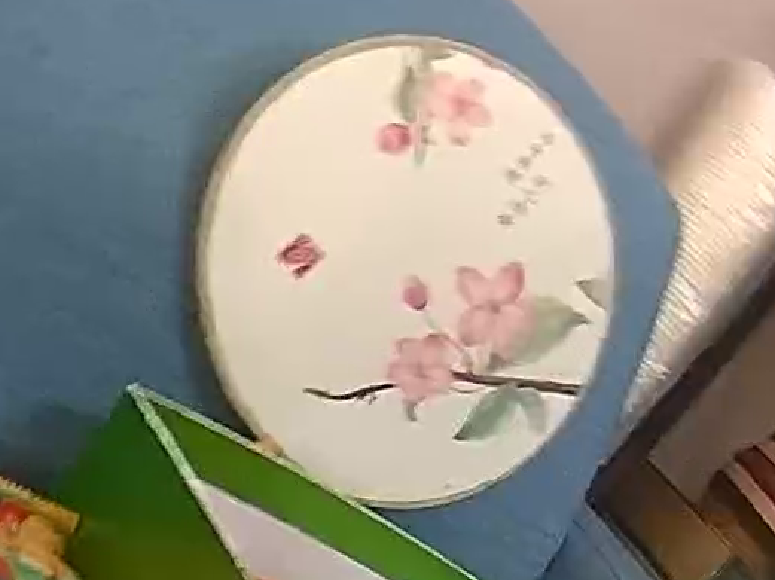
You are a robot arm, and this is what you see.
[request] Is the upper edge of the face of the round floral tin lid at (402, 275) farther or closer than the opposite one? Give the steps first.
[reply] Normal (right, down, forward): x=0.50, y=0.25, z=-0.83
Result: closer
